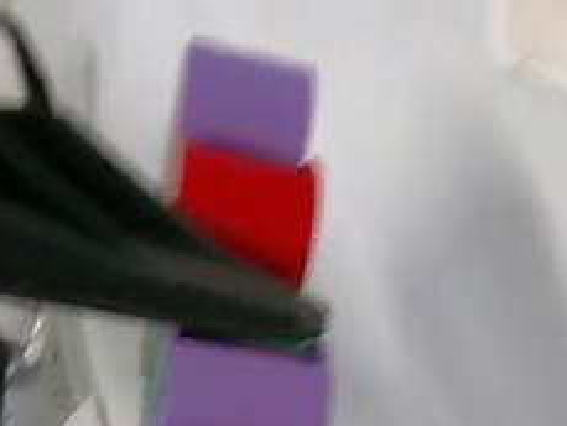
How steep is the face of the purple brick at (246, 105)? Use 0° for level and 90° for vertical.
58°
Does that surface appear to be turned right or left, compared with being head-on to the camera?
right
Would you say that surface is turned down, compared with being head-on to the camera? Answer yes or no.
no
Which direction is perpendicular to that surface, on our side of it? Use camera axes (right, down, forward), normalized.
x=0.21, y=-0.48, z=-0.85
